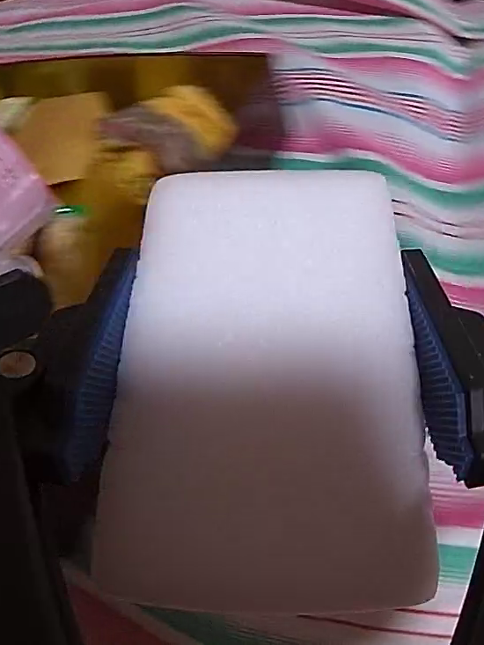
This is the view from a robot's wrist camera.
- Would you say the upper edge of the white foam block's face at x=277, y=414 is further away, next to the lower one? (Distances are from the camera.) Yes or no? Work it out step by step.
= Normal (right, down, forward): (-0.09, -0.47, -0.88)
Result: Yes
